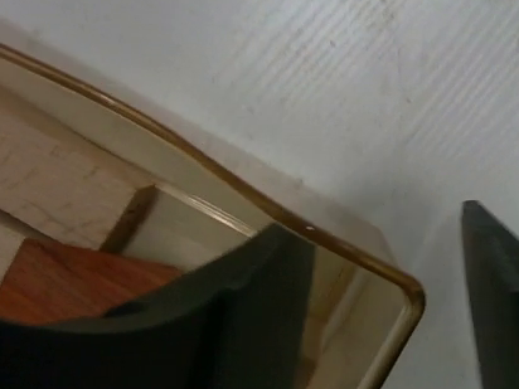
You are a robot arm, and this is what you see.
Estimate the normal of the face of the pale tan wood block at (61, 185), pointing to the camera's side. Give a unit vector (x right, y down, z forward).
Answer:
x=-0.18, y=-0.04, z=-0.98
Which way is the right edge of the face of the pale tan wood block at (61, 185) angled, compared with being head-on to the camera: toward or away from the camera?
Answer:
toward
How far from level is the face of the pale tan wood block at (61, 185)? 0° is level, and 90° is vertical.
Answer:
10°
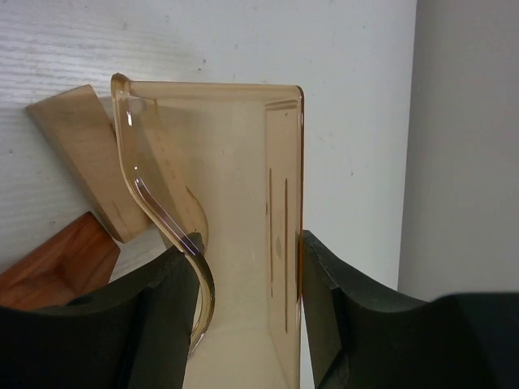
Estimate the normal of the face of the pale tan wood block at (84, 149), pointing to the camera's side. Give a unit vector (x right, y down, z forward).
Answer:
x=0.71, y=0.07, z=-0.70
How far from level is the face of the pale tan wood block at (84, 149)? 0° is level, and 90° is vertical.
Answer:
5°
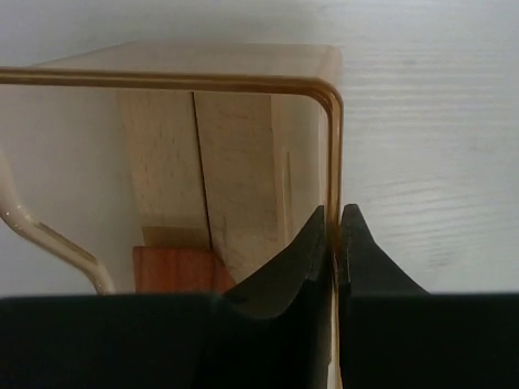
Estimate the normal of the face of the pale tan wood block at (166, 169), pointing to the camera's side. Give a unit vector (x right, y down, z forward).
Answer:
x=-0.26, y=0.41, z=-0.87
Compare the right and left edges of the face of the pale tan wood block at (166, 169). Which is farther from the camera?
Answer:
left
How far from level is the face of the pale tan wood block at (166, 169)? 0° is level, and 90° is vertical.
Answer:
14°
